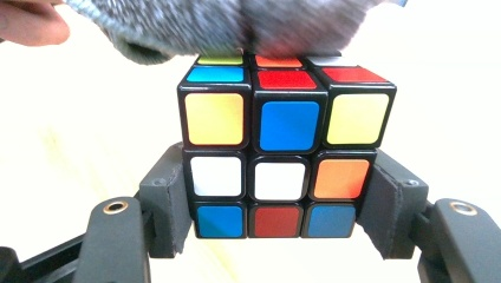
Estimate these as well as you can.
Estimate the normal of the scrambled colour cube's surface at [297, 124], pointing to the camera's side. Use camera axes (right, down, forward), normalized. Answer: (0.01, 0.46, -0.89)
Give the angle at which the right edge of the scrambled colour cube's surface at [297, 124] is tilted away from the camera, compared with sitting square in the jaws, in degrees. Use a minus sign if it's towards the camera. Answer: 0
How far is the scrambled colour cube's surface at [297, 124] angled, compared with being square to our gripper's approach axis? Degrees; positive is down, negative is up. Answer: 10
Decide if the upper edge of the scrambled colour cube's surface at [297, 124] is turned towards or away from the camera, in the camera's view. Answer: towards
